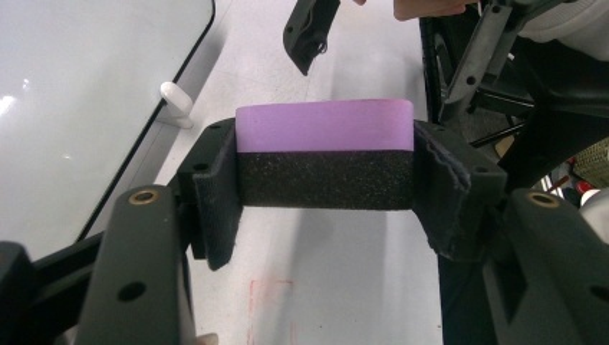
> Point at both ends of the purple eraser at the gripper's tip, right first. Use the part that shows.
(413, 127) and (236, 130)
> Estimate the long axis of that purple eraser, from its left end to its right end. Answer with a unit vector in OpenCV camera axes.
x=0.99, y=0.00, z=-0.13
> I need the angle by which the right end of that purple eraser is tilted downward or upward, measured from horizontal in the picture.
Up by 1°
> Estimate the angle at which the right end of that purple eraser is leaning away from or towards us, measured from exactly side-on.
Towards by 4°
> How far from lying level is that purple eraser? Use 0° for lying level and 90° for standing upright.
18°
